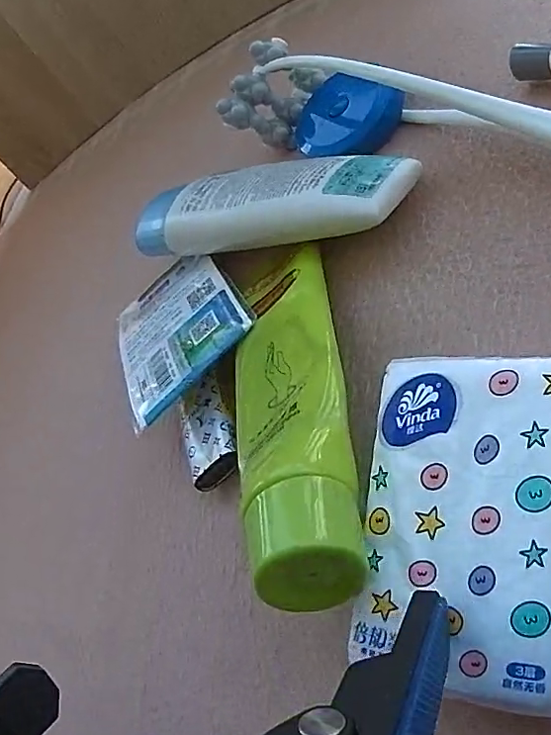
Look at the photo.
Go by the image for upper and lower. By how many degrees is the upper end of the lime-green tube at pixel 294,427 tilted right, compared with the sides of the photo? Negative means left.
-6
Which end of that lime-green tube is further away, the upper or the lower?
upper
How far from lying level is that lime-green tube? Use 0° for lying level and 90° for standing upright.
15 degrees
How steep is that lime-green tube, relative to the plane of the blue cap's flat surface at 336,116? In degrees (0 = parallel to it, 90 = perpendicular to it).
24 degrees
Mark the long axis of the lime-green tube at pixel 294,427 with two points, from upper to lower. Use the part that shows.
283,245 and 319,609
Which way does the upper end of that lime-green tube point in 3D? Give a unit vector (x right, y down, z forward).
[-0.03, -0.60, 0.80]
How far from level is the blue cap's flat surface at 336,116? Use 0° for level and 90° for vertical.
11 degrees
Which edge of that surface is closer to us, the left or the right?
right
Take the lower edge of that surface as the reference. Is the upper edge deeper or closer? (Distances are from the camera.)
deeper
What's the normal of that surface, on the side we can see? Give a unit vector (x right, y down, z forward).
[-0.70, -0.21, -0.68]
